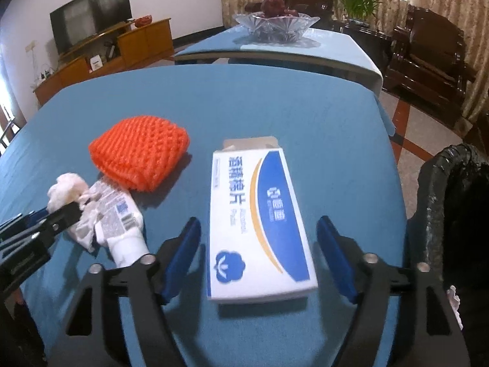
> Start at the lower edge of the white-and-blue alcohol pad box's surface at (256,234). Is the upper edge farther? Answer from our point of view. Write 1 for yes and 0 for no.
1
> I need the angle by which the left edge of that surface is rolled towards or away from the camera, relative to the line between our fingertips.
Away by 3°
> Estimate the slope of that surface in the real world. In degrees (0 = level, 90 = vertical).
4°
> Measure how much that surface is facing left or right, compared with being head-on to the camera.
Left by 3°
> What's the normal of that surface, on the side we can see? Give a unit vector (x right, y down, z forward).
(-0.10, -0.65, -0.75)
